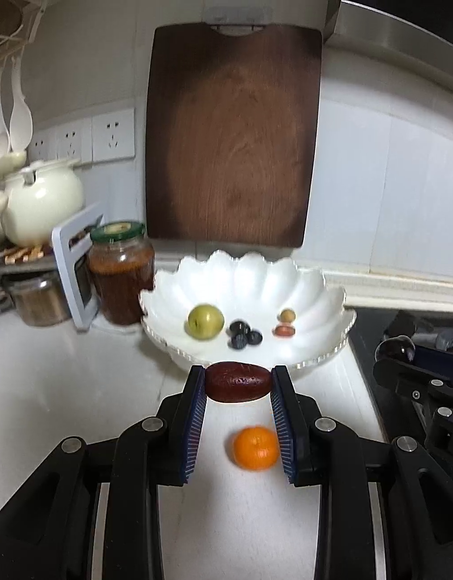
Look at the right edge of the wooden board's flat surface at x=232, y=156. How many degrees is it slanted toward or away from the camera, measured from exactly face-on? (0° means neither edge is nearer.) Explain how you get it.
Normal (right, down, forward): (-0.09, 0.47, -0.88)
Result: Toward by 4 degrees.
